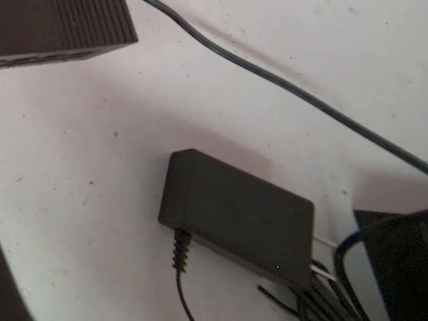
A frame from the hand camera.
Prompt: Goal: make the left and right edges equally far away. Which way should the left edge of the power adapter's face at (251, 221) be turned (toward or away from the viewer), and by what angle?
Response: Turn it 32 degrees away from the viewer.

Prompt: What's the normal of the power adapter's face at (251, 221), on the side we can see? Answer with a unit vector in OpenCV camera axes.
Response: x=0.48, y=-0.10, z=-0.87

